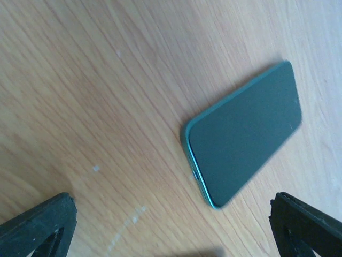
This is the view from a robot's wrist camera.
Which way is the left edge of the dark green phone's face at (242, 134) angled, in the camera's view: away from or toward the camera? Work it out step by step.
Normal (right, down, forward): x=0.58, y=0.04, z=-0.81
Result: toward
